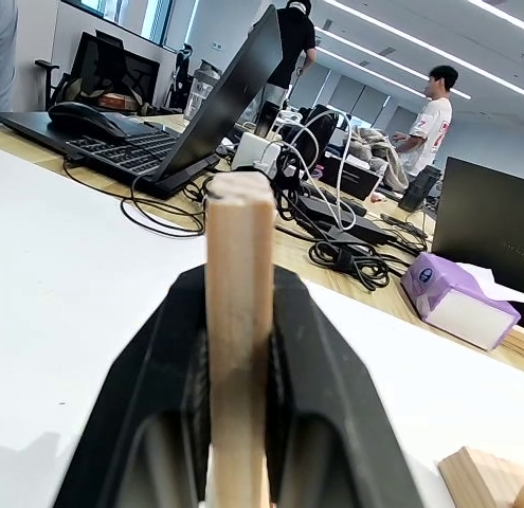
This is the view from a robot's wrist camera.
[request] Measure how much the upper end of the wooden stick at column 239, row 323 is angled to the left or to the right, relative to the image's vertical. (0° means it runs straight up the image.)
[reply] 0°
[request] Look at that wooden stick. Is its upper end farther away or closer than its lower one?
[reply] closer
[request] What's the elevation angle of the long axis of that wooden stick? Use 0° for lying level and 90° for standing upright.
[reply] 66°
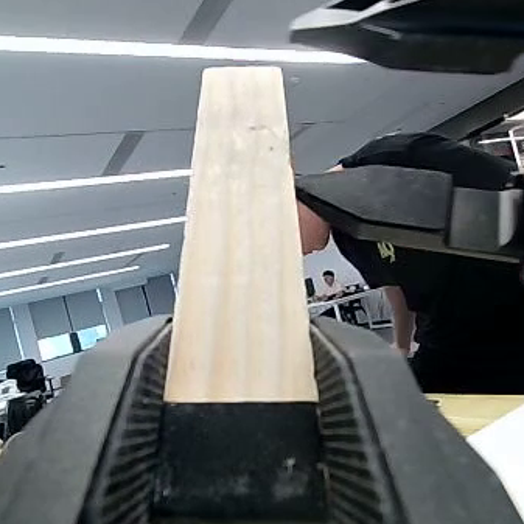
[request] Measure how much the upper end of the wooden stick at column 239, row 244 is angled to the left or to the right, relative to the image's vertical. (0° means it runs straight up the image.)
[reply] 0°
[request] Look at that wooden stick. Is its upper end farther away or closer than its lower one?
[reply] farther away
